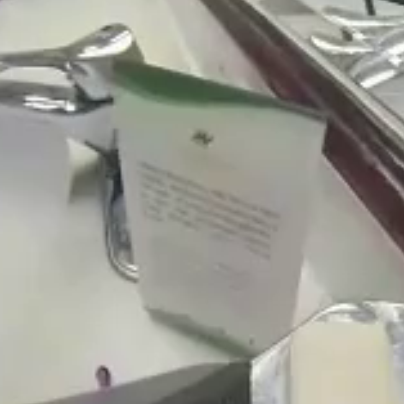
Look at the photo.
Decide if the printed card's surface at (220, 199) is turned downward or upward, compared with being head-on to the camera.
Downward.
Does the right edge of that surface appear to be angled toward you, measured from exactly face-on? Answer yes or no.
Yes.
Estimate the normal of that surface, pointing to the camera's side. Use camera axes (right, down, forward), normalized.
(-0.58, 0.47, -0.67)
